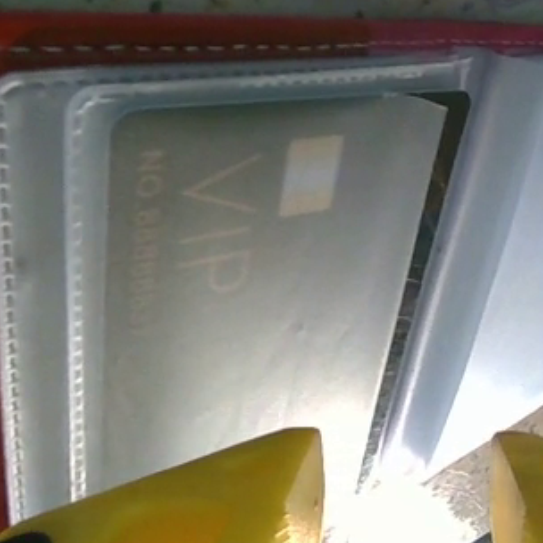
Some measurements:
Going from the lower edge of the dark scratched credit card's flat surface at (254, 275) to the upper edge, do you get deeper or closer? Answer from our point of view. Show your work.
Normal (right, down, forward): (0.52, 0.52, -0.68)
Result: Closer.
